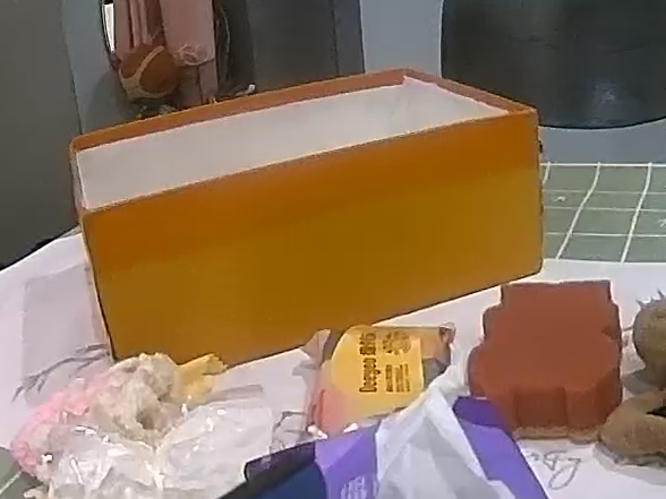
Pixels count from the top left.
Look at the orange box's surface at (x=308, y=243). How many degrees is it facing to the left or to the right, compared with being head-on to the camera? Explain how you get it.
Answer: Normal (right, down, forward): [0.32, 0.30, -0.90]
Result: to the right by 18 degrees
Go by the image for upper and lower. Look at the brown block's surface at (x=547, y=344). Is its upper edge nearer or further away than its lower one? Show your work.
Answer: Normal (right, down, forward): [-0.18, -0.91, -0.36]
Result: further away
